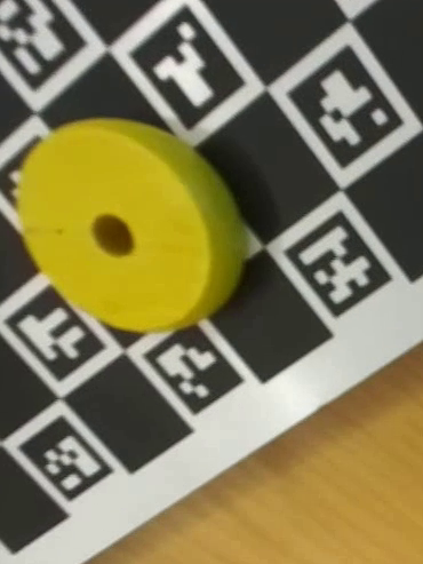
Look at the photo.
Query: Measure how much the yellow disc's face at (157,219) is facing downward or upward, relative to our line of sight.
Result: down by 11°
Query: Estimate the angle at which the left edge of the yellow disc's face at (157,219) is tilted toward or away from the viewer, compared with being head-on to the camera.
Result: away by 37°
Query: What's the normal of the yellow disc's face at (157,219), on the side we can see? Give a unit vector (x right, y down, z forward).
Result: (-0.57, 0.20, -0.80)
